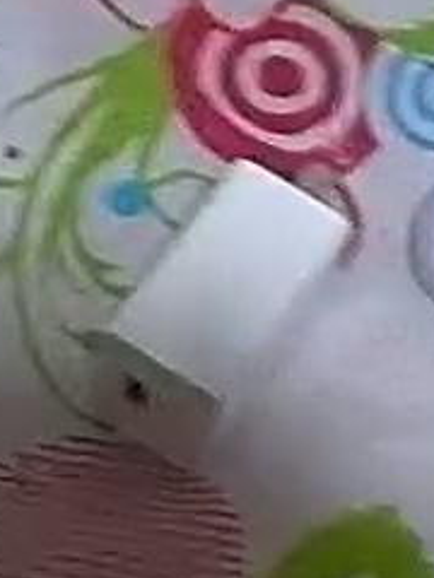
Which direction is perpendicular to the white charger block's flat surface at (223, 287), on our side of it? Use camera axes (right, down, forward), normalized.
[0.14, -0.44, -0.89]
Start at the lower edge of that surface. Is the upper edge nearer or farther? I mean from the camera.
Farther
